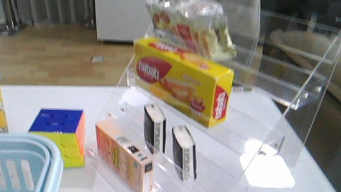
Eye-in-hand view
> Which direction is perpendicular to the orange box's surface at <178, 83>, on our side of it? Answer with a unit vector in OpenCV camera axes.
(-0.75, 0.30, -0.59)
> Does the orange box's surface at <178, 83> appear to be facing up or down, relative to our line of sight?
down
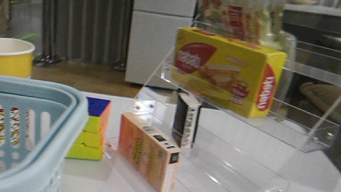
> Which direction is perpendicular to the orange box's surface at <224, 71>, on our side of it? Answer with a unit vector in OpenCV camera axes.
(-0.80, 0.09, -0.59)
